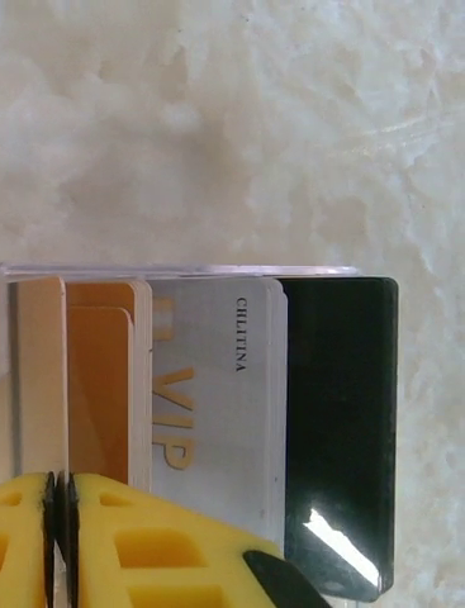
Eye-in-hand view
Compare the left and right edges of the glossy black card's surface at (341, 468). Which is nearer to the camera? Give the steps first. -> Normal (right, down, forward): (0.17, 0.01, -0.99)
Result: left
